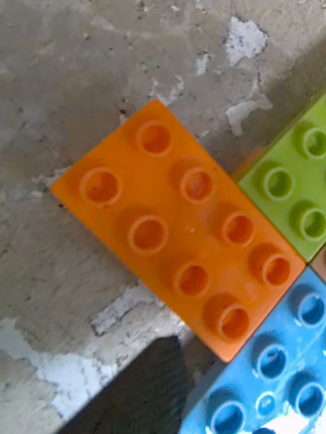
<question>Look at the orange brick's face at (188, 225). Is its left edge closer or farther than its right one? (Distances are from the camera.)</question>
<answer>closer</answer>
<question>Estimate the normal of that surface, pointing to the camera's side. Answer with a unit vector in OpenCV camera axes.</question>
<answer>[0.16, 0.05, -0.99]</answer>
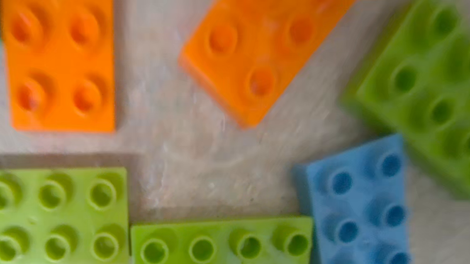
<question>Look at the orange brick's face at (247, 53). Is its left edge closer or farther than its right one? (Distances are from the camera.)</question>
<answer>closer</answer>
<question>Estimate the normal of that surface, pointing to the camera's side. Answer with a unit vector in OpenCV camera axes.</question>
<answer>[0.25, -0.07, -0.97]</answer>
